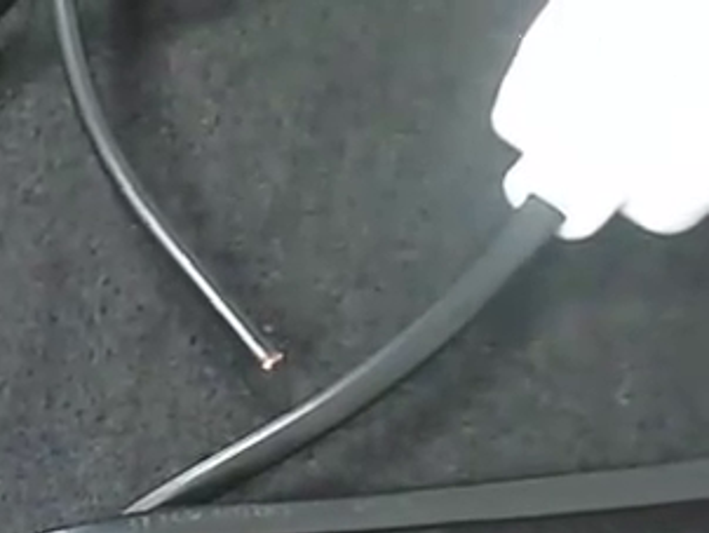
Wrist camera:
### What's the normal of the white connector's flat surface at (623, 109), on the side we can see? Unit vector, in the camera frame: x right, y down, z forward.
[-0.12, 0.22, -0.97]

